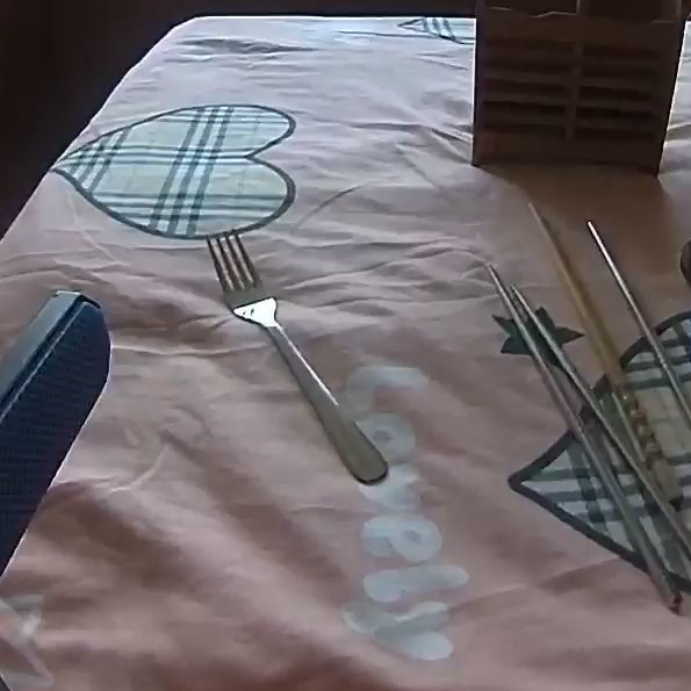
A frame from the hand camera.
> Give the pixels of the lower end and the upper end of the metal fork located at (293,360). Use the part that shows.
(380,480) and (212,235)
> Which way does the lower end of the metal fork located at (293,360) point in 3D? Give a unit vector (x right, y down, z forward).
x=0.47, y=0.62, z=-0.63
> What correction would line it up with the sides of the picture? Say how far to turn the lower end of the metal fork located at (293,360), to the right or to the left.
Turn it 34 degrees to the left
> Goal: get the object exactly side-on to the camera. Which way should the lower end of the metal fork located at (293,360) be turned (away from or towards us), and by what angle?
Turn it 43 degrees away from us
